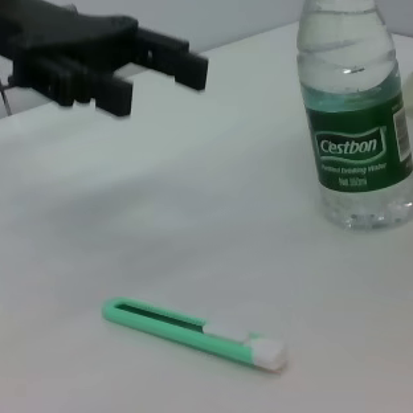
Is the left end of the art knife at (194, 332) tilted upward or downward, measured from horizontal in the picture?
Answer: Upward.
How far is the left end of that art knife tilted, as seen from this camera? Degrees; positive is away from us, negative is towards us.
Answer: 42
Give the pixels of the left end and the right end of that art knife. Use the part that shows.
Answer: (104, 305) and (286, 360)
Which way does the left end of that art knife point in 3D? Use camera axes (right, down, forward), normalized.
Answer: (-0.73, -0.11, 0.68)
